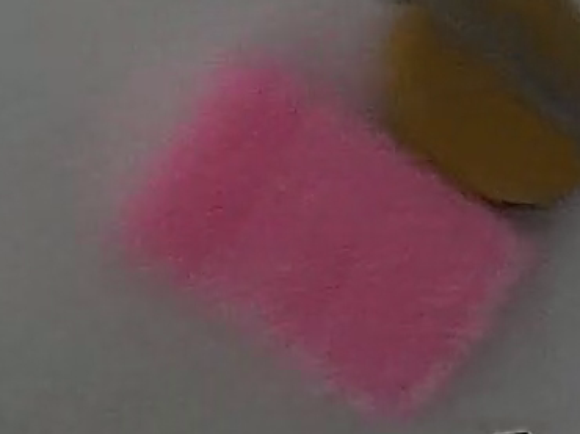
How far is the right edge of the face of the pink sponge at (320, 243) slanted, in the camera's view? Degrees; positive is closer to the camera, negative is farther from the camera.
-11
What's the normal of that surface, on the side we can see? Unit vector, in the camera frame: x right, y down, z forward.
[0.16, -0.01, -0.99]
